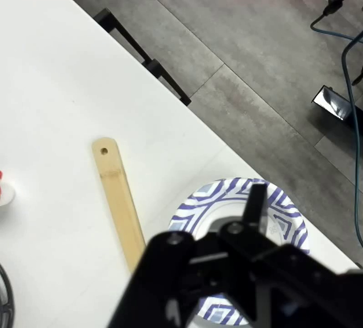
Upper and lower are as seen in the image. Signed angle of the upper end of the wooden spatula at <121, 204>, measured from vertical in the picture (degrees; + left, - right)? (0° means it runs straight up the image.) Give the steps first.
Ends: upper <102, 137>; lower <139, 270>
Result: 16
